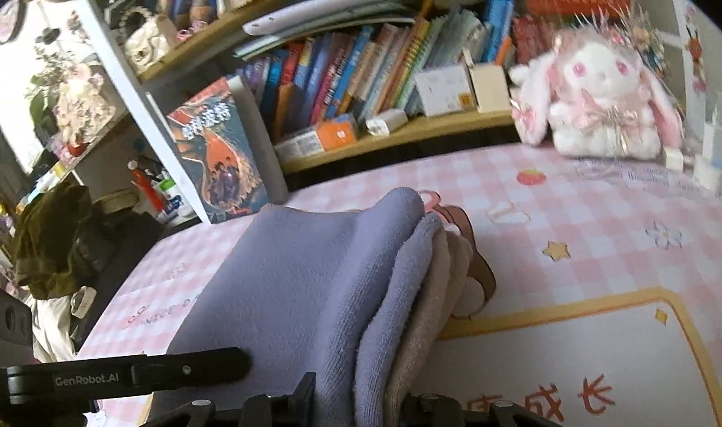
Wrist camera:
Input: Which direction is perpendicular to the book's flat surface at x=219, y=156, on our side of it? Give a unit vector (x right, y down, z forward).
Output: x=-0.38, y=0.38, z=-0.84
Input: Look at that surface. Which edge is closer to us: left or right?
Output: The right edge
